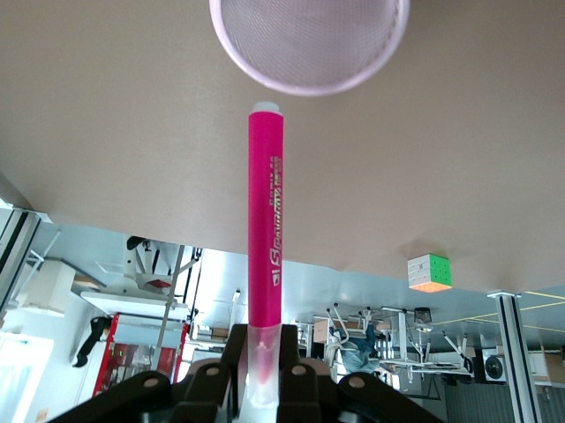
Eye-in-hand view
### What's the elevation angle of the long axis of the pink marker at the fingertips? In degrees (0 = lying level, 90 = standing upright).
63°

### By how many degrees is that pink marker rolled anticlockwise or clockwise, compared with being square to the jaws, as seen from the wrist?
2° clockwise

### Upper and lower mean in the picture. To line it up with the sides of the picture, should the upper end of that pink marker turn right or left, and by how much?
turn it 1° left

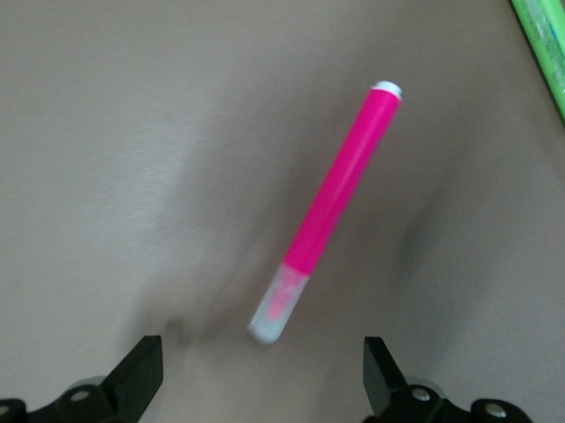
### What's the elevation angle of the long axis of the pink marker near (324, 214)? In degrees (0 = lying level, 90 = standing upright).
5°

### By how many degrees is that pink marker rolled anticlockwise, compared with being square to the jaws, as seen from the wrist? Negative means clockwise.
-27

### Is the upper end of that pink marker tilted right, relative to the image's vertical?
yes

